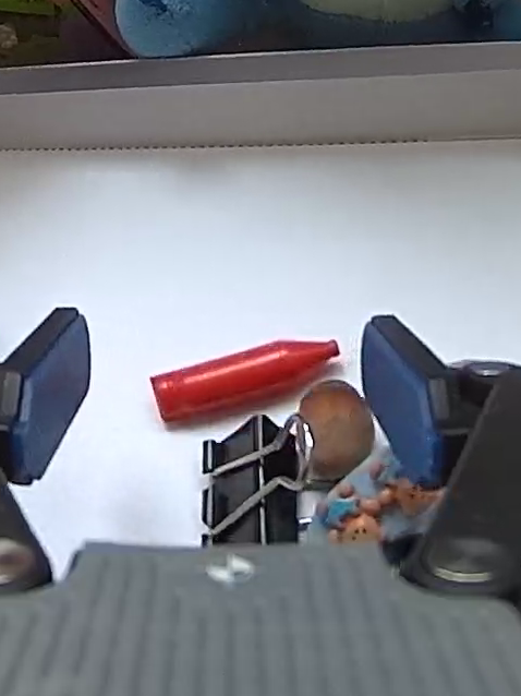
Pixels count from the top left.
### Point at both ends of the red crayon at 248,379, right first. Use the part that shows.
340,349 and 155,407

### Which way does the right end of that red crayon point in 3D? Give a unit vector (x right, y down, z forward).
(0.95, -0.31, 0.03)

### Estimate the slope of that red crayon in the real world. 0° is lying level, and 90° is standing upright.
4°

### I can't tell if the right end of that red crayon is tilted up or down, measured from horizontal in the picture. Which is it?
Up

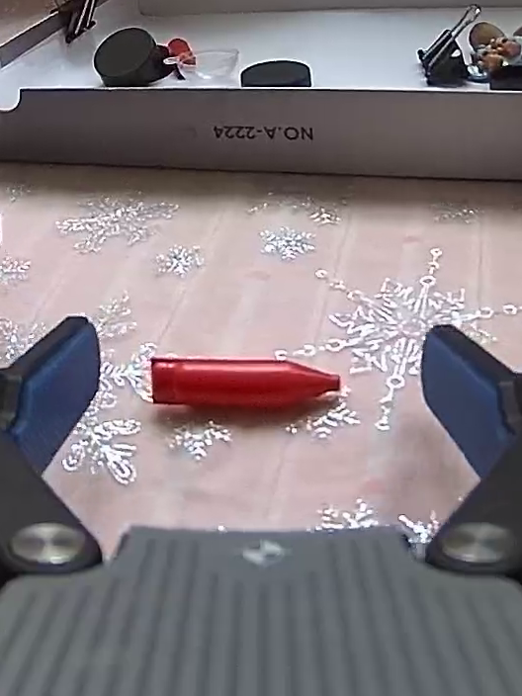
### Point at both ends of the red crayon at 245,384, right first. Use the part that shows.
340,384 and 150,380

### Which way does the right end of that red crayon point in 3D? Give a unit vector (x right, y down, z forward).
(1.00, 0.02, -0.03)

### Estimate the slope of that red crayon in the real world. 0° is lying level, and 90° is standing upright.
5°

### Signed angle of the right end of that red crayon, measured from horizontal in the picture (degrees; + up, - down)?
-1

